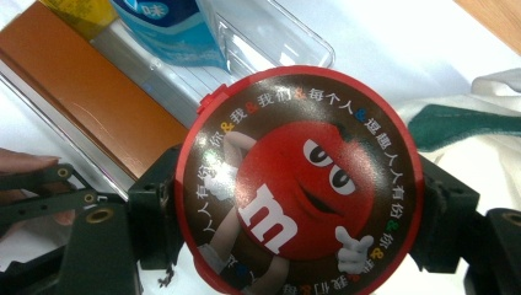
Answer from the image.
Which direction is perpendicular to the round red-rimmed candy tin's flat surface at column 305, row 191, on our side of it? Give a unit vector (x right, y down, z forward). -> (-0.03, 0.04, -1.00)
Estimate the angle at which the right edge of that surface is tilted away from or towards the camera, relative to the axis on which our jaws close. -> towards by 2°
